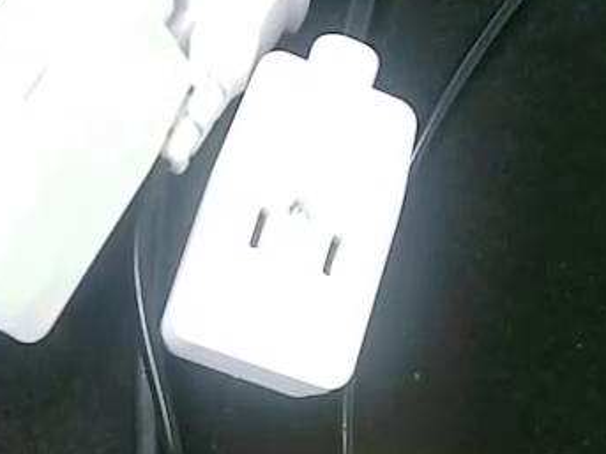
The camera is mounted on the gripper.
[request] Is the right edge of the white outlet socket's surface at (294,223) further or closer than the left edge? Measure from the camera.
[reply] Further.
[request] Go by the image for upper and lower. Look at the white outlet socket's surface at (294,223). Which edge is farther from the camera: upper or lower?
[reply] The upper edge.
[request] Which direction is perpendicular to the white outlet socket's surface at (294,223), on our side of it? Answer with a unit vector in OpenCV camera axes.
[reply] [0.25, -0.30, -0.92]
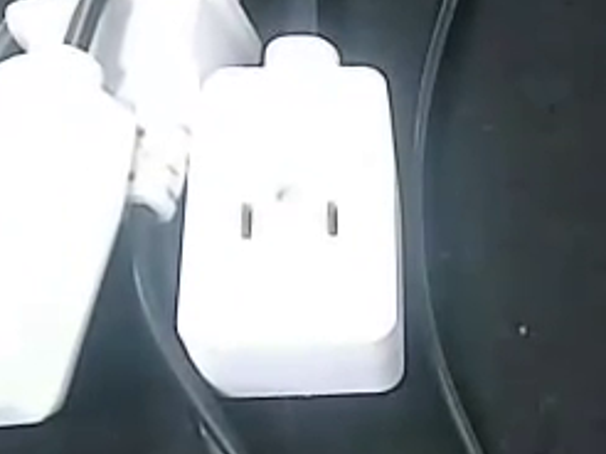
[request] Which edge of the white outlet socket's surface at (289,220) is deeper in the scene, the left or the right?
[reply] The left edge.
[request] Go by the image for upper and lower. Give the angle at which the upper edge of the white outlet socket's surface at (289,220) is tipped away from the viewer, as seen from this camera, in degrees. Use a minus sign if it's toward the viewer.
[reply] 32
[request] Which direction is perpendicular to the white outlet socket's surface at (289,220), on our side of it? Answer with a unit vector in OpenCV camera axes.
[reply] [-0.15, -0.53, -0.84]
